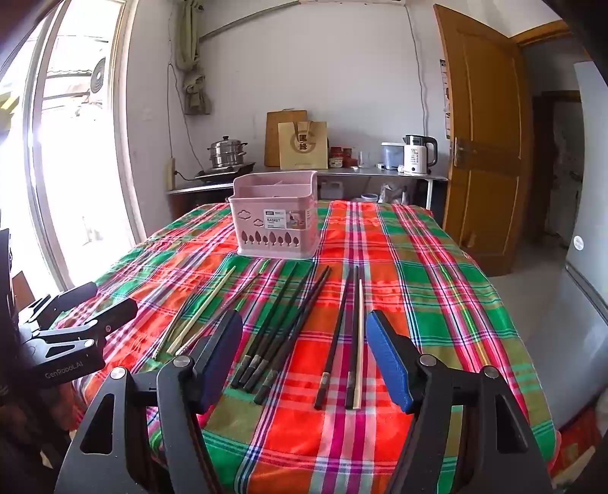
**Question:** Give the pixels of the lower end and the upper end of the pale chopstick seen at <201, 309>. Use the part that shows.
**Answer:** <169, 353> and <235, 266>

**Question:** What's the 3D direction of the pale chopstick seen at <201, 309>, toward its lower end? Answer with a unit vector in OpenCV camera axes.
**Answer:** (-0.18, 0.44, -0.88)

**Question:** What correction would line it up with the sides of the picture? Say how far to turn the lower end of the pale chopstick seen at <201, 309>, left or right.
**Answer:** Turn it right by 37°

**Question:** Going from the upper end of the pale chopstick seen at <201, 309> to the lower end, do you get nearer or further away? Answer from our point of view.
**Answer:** Nearer

